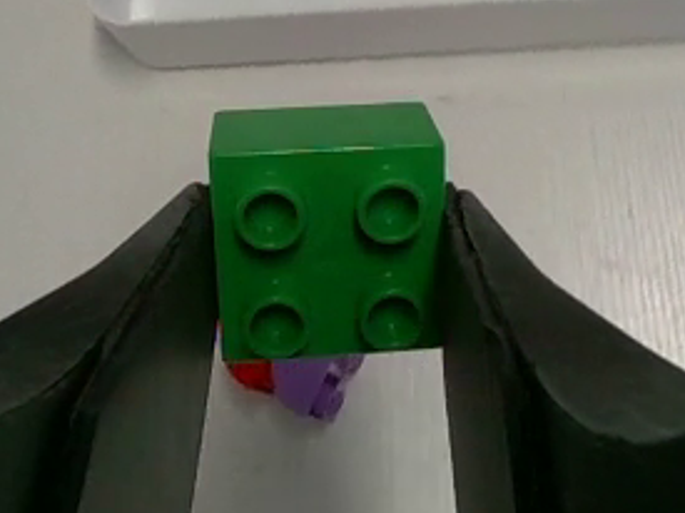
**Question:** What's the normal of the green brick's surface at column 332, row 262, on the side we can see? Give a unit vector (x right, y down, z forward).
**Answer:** (0.05, 0.36, -0.93)

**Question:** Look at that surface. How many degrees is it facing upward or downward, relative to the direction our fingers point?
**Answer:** 39° up.

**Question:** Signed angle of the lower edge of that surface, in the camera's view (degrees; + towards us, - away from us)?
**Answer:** -21

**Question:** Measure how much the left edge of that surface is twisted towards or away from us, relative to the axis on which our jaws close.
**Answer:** 5° towards.

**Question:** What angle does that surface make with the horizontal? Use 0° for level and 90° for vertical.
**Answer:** 34°.

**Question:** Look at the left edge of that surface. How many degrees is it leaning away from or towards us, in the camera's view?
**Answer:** 3° towards.

